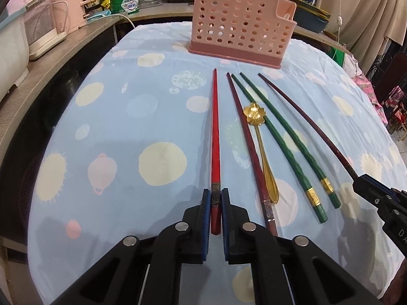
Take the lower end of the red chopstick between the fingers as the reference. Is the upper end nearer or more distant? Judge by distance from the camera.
more distant

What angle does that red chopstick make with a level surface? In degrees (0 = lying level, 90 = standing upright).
8°

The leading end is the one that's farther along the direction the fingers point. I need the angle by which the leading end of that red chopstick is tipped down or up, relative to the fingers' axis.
up by 34°

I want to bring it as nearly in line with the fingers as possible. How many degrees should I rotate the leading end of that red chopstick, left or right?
0°

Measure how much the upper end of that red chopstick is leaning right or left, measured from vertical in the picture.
left by 1°

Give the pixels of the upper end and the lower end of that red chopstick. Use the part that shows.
(214,69) and (216,235)

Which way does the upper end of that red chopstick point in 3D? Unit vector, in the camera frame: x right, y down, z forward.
[0.04, -0.78, 0.63]

